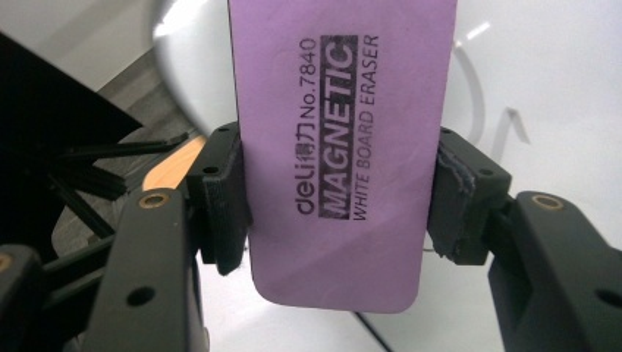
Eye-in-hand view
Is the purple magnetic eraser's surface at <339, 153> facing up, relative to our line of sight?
No
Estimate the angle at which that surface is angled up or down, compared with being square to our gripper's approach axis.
1 degree down
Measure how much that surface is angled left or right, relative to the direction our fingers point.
6 degrees left
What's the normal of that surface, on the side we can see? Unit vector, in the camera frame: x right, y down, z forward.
x=-0.11, y=0.31, z=-0.94
